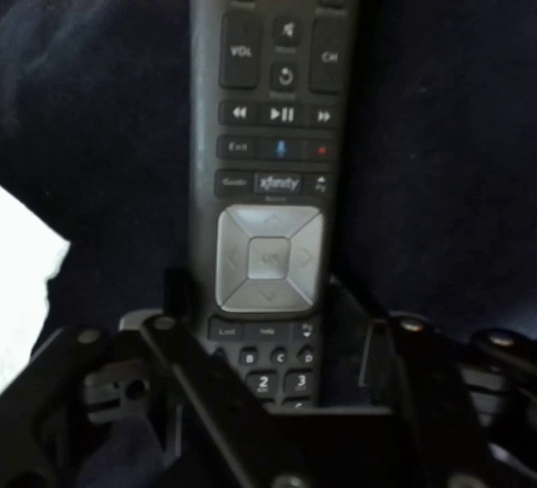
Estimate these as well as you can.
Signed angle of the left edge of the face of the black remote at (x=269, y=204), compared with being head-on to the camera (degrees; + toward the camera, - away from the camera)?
18
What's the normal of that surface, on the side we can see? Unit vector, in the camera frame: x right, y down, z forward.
(0.31, 0.20, -0.93)
